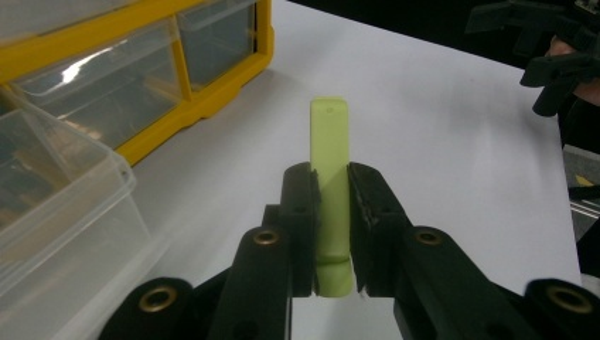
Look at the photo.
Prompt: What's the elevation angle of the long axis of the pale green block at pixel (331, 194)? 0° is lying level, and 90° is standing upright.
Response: 33 degrees

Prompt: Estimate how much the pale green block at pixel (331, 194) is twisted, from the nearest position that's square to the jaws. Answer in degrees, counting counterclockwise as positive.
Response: 2

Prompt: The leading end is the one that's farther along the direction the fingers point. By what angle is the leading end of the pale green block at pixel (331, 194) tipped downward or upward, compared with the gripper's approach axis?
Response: Up by 63 degrees

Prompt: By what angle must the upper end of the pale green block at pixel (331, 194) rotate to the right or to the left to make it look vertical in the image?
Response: Turn it right by 2 degrees

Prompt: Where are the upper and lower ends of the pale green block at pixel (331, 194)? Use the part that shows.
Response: (327, 97) and (335, 296)

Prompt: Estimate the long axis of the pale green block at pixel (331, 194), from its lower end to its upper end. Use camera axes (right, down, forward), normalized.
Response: [-0.03, -0.99, 0.15]

